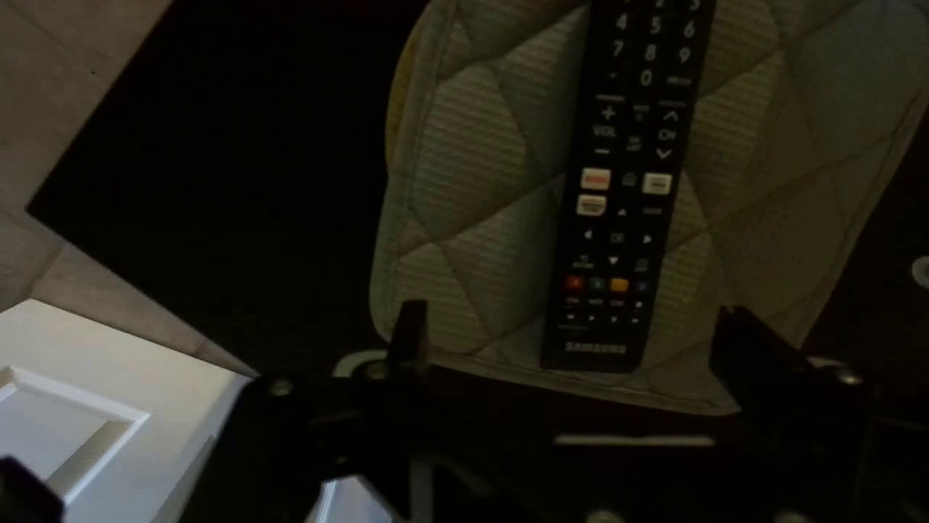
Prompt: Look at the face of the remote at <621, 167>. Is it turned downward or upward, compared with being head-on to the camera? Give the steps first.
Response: Normal (right, down, forward): (0.05, 0.30, -0.95)
Result: Down.

